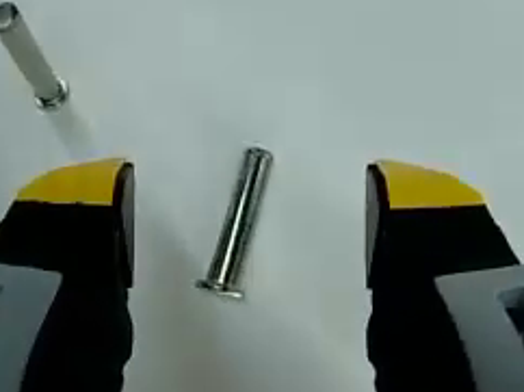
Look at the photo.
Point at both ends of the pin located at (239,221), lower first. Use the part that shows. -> (216,294) and (261,147)
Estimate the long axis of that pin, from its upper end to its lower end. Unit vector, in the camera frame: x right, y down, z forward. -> x=-0.24, y=0.93, z=-0.27
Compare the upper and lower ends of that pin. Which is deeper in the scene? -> The upper end.
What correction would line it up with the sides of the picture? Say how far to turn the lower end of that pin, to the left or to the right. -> Turn it to the right by 17°.
